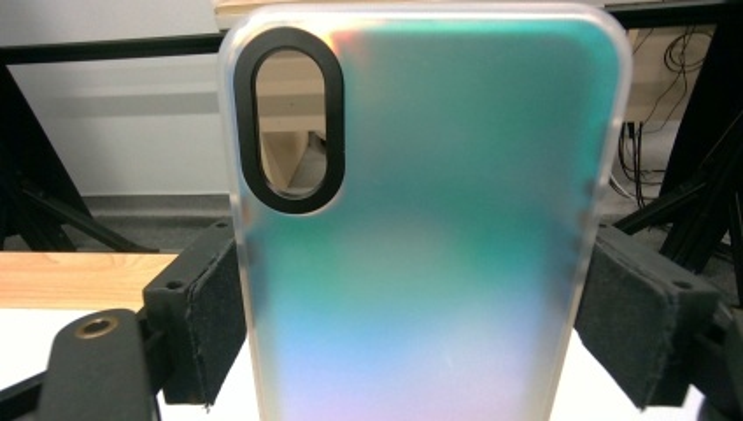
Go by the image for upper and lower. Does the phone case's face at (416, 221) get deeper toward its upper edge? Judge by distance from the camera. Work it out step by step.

Normal (right, down, forward): (0.01, 0.38, -0.92)
Result: No

